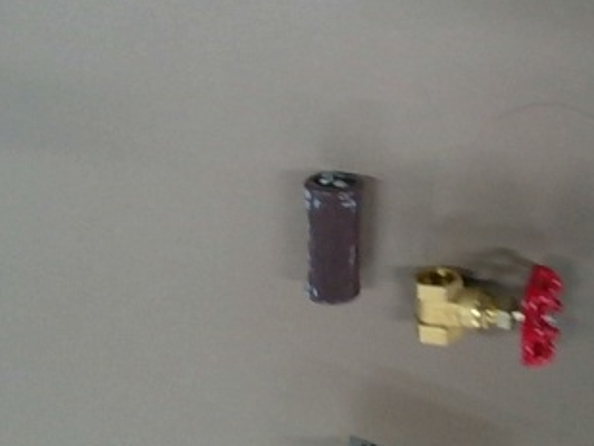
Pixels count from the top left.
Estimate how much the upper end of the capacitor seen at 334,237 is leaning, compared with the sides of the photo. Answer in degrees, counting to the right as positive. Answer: 0
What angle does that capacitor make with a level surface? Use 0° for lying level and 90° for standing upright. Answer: 2 deg
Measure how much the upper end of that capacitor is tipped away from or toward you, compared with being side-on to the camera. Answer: 21 deg toward
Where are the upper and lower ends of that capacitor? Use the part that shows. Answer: 334,171 and 334,302
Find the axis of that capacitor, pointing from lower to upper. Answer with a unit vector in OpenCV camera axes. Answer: (-0.02, -0.94, -0.34)
